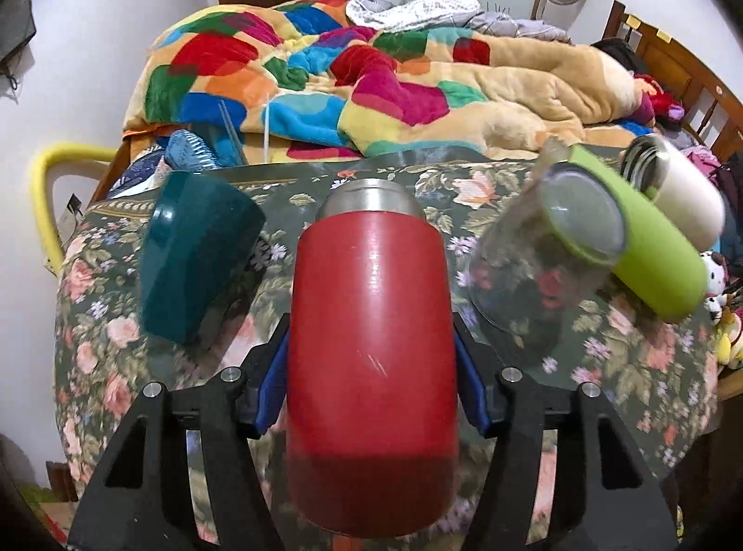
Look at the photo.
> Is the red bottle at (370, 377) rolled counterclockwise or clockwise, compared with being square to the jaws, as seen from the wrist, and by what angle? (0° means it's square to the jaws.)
Clockwise by 2 degrees
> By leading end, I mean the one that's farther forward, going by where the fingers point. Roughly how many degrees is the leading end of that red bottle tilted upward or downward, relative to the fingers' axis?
Upward by 47 degrees
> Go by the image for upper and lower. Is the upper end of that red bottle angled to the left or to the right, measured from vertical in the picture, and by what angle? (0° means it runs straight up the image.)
To the right by 2 degrees
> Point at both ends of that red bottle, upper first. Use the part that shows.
(375, 211) and (366, 538)
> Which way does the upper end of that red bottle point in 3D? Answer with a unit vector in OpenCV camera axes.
[0.03, -0.93, 0.38]
